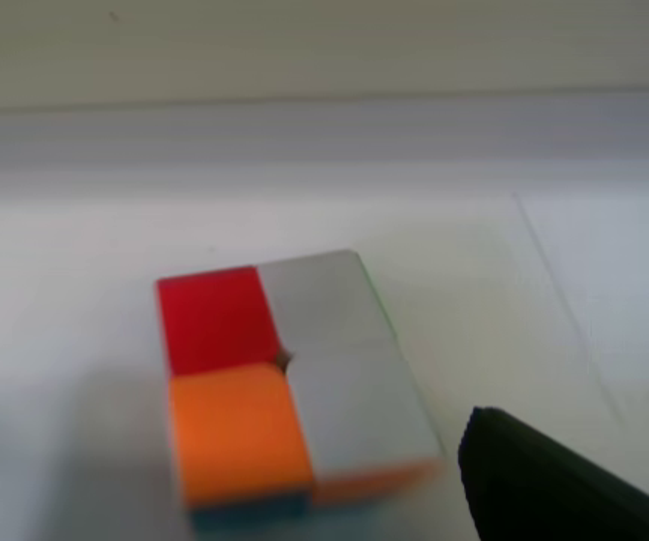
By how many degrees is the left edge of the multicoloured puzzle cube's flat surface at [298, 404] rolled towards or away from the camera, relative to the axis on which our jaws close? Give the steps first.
Normal (right, down, forward): [0.21, -0.59, -0.78]
Line between the fingertips: [0.95, 0.03, 0.30]
Result: Away from the camera by 3°.
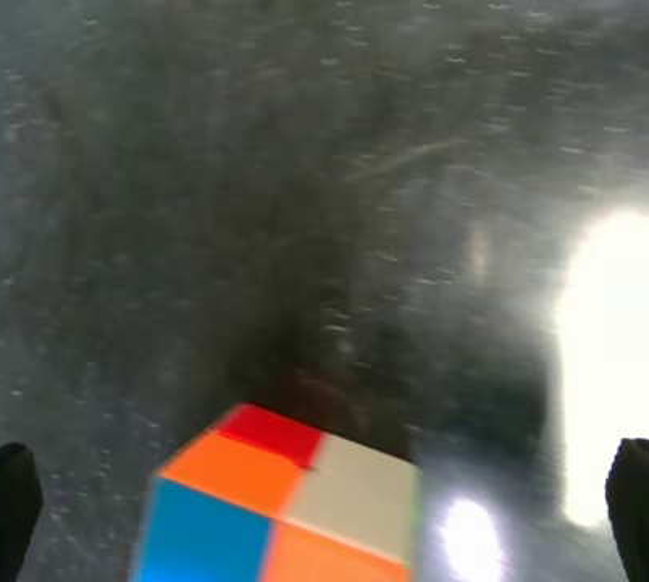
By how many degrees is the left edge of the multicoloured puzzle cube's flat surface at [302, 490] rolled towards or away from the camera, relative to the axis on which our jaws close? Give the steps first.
Normal (right, down, forward): [0.25, -0.96, -0.15]
Line between the fingertips: [1.00, 0.02, 0.05]
Result: Towards the camera by 13°.
